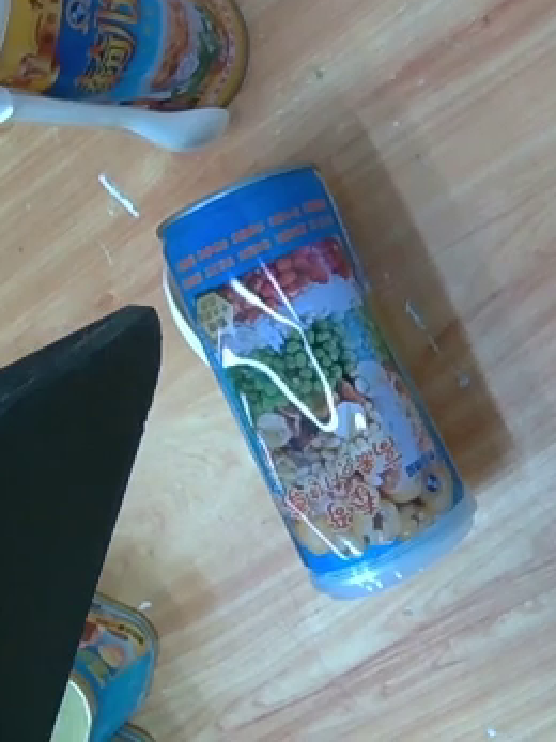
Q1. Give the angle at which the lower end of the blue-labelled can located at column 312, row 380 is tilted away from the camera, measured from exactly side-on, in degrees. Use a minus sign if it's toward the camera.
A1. 4

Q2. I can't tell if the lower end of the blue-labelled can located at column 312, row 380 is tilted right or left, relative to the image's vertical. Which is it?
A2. right

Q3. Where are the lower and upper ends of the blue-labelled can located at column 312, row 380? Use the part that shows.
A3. column 408, row 577 and column 221, row 191

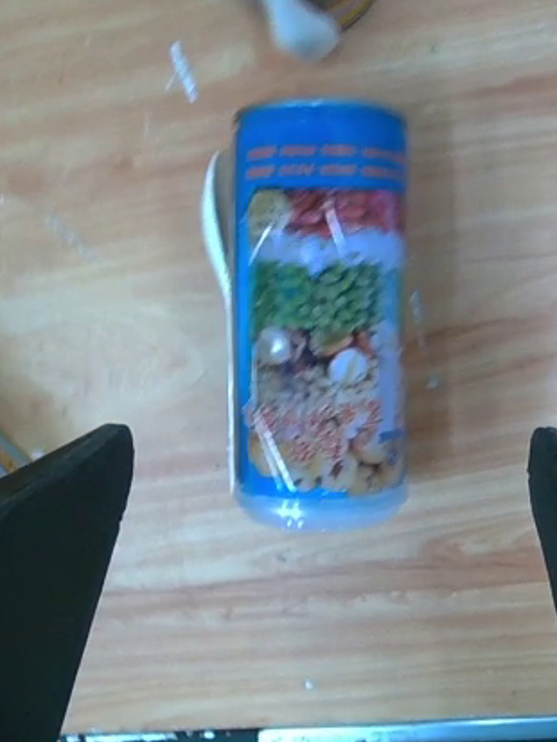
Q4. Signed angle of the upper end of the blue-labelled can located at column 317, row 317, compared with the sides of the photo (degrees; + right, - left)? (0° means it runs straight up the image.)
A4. -1

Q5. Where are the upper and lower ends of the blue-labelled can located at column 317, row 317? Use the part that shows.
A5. column 314, row 99 and column 320, row 529

